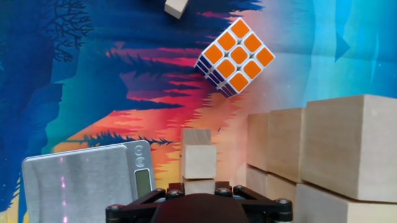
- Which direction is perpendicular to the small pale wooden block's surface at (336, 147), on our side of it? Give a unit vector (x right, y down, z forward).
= (-0.98, -0.09, -0.18)
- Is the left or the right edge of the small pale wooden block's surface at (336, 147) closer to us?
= right
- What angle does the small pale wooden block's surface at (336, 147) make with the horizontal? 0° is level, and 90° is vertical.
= 89°
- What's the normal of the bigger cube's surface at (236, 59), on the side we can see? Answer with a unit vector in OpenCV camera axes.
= (0.15, -0.03, -0.99)
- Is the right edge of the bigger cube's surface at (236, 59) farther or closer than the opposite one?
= farther
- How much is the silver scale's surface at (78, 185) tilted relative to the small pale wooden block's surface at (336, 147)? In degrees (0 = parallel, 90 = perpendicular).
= 89°
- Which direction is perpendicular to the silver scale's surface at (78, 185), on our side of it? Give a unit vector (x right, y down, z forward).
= (0.16, -0.05, -0.99)
